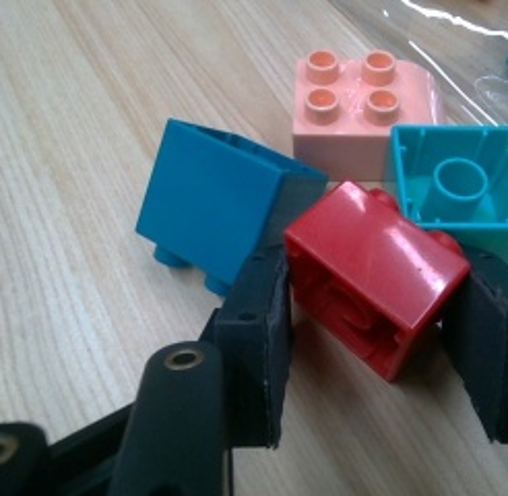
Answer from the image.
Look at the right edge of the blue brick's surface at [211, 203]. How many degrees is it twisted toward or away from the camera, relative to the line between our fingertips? 18° toward
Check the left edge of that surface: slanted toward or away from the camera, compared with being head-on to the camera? Away
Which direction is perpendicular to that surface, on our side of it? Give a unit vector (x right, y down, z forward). (-0.46, 0.11, -0.88)
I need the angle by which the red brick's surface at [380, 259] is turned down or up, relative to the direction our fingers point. 45° up
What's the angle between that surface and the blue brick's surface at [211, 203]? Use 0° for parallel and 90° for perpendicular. 38°
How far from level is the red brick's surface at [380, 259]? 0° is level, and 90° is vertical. 3°
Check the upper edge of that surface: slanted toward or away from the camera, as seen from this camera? Away
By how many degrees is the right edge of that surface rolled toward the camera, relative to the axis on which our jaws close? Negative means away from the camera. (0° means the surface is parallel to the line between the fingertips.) 0
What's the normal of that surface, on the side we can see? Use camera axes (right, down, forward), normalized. (-0.14, -0.47, -0.87)
